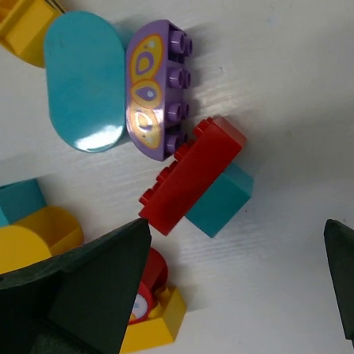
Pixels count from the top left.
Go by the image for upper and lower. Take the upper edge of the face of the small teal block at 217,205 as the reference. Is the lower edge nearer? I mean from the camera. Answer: No
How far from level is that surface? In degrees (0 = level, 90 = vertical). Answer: 7°
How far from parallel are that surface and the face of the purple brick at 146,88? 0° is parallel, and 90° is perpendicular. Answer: 7°
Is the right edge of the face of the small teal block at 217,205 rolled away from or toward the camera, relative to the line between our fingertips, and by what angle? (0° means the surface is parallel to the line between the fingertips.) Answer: 3° away
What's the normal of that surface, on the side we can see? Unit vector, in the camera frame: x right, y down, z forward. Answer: (-0.17, 0.33, -0.93)
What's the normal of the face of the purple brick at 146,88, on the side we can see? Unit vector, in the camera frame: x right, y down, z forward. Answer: (-0.28, 0.26, -0.92)
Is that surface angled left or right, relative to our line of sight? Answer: Left
